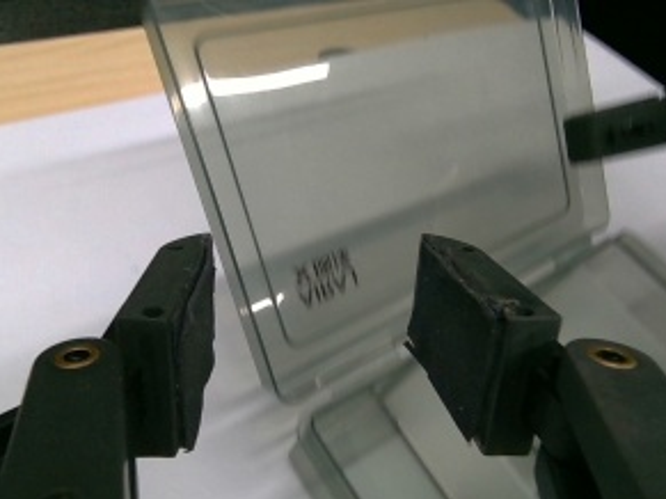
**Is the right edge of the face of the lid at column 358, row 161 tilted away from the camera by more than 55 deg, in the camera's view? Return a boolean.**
False

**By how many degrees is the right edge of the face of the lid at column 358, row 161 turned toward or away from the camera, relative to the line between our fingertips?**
28 deg away from the camera

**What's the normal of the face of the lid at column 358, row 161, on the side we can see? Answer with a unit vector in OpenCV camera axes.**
(0.55, 0.00, -0.83)

